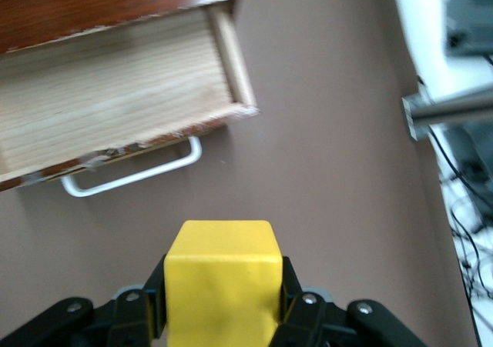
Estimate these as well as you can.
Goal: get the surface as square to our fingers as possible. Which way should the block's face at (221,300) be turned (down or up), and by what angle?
Turn it 1 deg down
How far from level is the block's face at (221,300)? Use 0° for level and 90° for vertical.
8 deg
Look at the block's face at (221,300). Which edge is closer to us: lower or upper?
The upper edge
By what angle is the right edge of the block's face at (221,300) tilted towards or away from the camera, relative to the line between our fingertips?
2 deg away from the camera
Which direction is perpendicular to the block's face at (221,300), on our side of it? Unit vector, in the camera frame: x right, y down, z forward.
[0.03, 0.12, -0.99]
